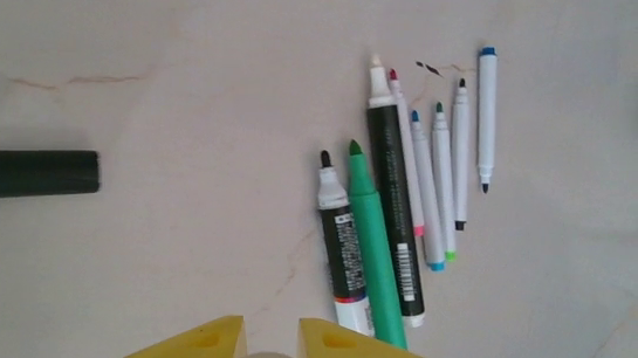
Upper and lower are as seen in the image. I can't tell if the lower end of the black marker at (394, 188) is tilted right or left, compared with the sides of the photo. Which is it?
Right
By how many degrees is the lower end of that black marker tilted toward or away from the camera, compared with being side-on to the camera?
Away from the camera by 5 degrees
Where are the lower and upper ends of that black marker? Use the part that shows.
(415, 326) and (373, 56)
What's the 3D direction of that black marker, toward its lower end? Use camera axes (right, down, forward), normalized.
x=0.15, y=0.99, z=0.04
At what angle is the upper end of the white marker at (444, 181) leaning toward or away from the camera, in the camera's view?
Toward the camera by 2 degrees
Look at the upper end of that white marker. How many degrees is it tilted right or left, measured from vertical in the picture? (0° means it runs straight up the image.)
Left by 5 degrees
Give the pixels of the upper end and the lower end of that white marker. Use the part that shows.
(437, 102) and (451, 261)
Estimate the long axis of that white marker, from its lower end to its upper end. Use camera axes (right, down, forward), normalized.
x=-0.08, y=-1.00, z=-0.02
